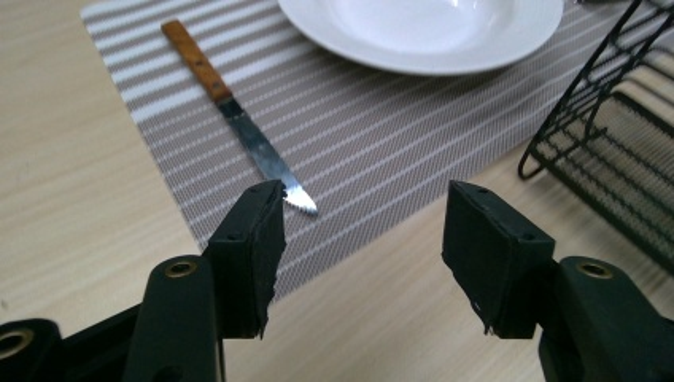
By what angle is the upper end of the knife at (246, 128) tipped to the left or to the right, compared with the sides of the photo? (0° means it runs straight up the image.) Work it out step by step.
Ends: upper (166, 22); lower (312, 217)
Result: left by 37 degrees
